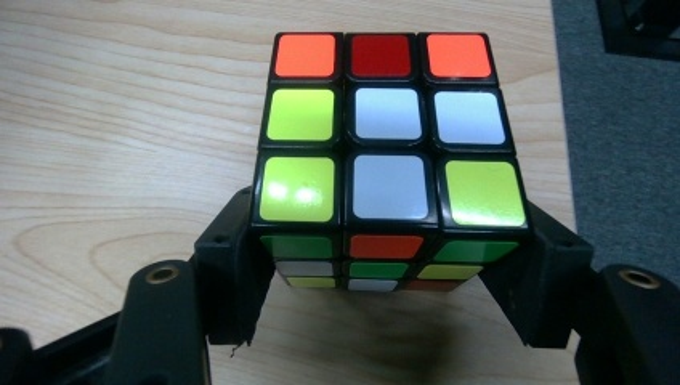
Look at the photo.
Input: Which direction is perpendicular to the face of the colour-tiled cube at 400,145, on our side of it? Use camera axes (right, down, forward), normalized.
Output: x=0.01, y=-0.34, z=-0.94
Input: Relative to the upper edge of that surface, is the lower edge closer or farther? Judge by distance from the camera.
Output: closer
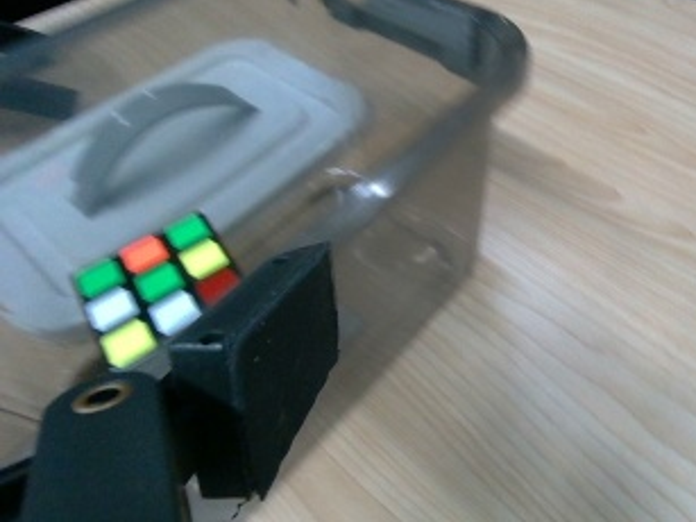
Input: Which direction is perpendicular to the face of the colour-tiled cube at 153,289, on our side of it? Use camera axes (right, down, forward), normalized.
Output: x=-0.24, y=-0.57, z=-0.79
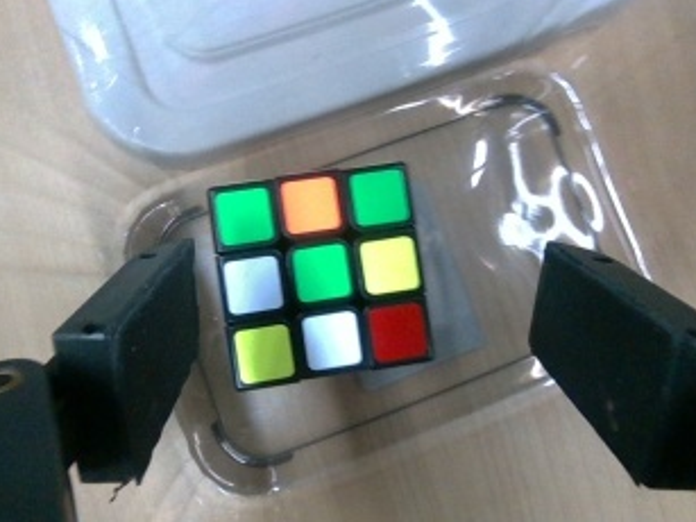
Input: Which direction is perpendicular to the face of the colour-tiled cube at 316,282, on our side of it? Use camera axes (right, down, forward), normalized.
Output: x=0.08, y=-0.05, z=-1.00
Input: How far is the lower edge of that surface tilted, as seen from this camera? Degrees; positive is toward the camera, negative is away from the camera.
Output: 1
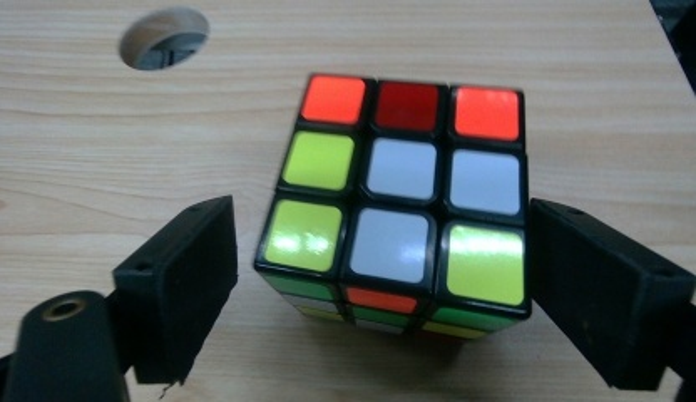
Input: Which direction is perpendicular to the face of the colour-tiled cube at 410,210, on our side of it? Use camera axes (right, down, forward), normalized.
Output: x=-0.04, y=-0.41, z=-0.91
